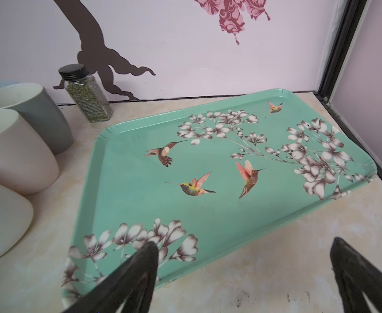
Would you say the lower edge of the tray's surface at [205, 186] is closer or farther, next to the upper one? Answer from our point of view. closer
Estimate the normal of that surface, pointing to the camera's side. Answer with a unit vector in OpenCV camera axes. [-0.20, -0.68, -0.70]
